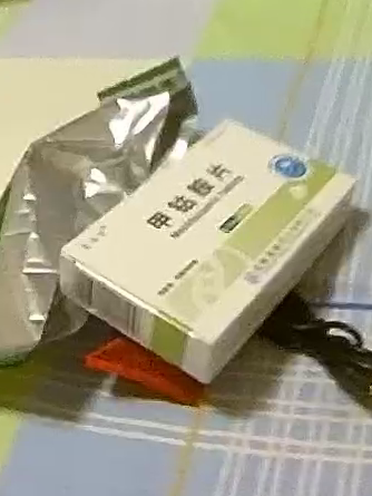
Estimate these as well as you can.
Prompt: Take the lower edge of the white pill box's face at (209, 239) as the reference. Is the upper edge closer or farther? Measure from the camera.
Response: farther

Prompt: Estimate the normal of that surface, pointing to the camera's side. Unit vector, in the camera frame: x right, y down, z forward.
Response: [0.10, -0.71, -0.69]

